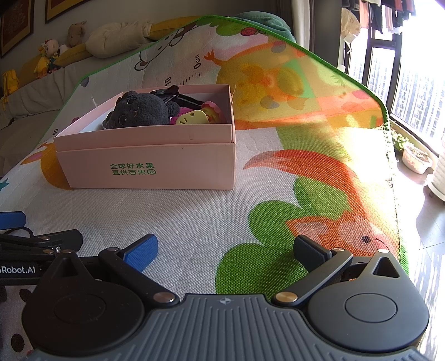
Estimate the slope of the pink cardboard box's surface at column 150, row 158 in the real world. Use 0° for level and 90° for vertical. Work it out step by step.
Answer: Normal (right, down, forward): x=-0.02, y=0.57, z=-0.82
Up: x=-0.01, y=-0.79, z=-0.61
Result: 87°
